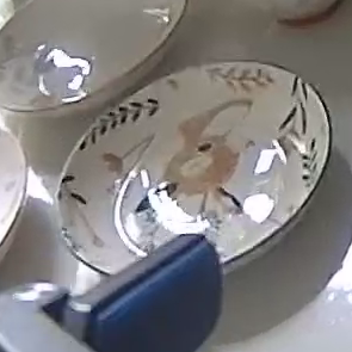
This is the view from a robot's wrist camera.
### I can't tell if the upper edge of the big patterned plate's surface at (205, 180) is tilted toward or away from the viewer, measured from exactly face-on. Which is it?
away

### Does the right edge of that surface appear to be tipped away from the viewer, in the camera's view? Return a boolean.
false

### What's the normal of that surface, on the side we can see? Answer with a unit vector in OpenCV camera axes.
(-0.38, -0.67, -0.64)

